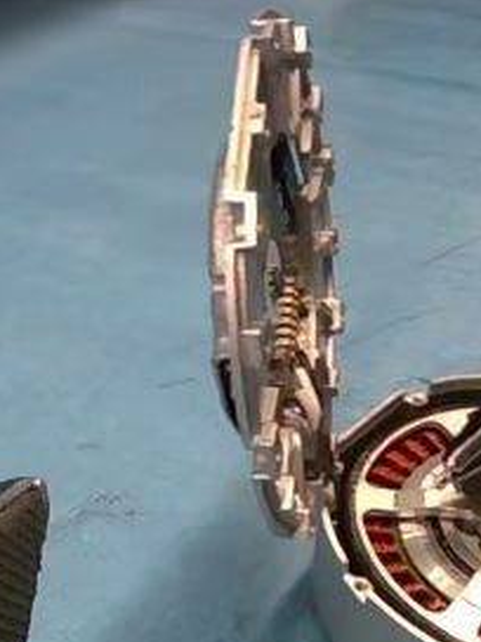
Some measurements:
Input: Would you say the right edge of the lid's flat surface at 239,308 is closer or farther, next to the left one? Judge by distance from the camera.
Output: Farther.
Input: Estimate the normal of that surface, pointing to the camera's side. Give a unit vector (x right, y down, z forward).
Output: [0.97, -0.05, -0.24]
